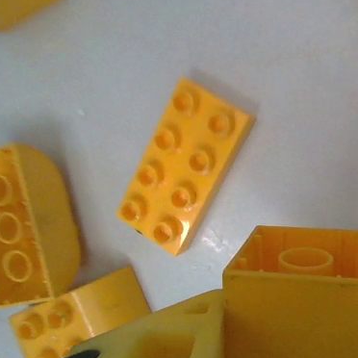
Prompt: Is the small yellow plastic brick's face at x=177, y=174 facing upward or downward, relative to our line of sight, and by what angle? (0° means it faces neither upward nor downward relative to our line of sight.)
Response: 6° down

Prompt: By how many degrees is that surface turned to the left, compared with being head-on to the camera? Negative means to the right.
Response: 28

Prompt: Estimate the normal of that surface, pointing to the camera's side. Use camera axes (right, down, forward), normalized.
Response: (-0.47, 0.10, -0.88)

